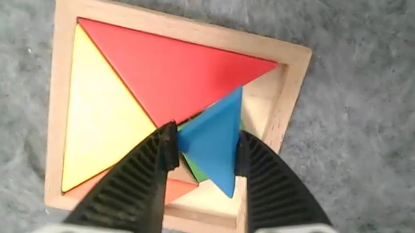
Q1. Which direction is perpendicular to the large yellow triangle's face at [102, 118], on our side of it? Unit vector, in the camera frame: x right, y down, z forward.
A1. [-0.08, 0.41, -0.91]

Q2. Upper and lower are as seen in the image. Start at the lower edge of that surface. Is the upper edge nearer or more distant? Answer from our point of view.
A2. nearer

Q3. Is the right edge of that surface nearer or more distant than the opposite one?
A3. nearer

